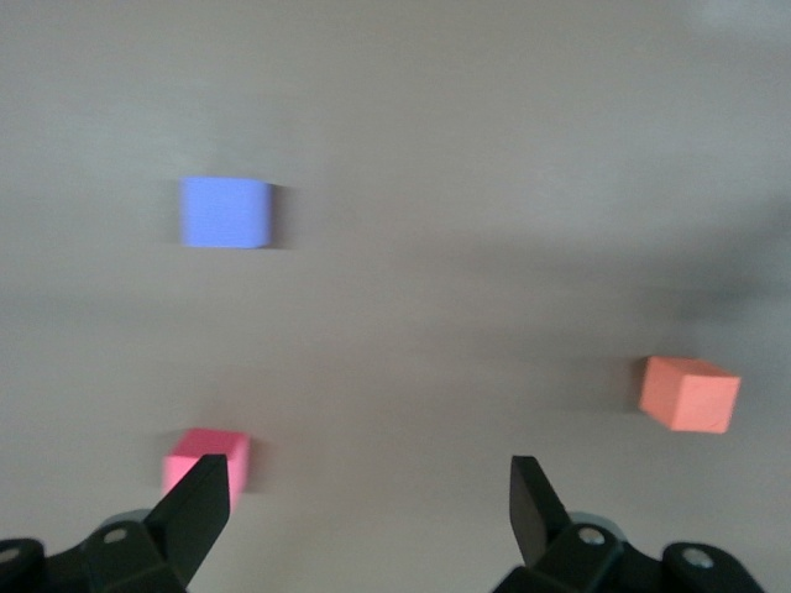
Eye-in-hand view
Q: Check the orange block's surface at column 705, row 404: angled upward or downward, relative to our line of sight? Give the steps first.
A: Normal (right, down, forward): (0.03, 0.20, -0.98)
Result: down
